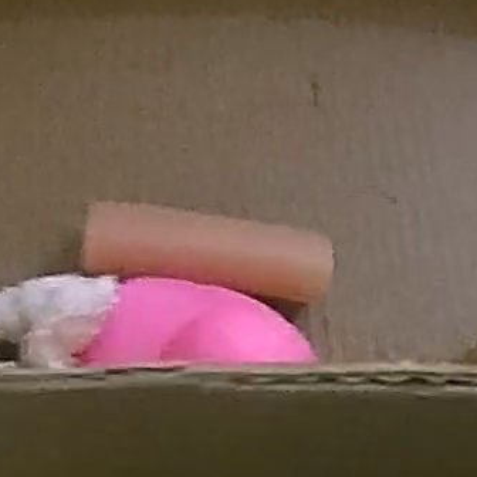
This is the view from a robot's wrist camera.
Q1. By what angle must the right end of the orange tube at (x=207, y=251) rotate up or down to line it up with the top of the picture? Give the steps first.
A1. Ends: right (x=331, y=277); left (x=83, y=230)
Result: turn it up by 11°

